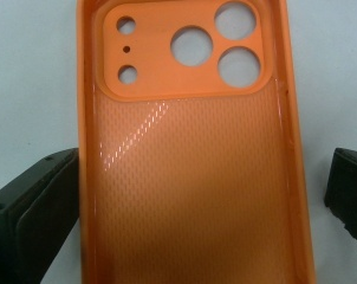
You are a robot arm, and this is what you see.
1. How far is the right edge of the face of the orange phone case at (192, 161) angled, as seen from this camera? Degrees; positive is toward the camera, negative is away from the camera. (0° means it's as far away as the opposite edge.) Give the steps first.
Normal (right, down, forward): x=0.00, y=-0.08, z=-1.00
Result: -3
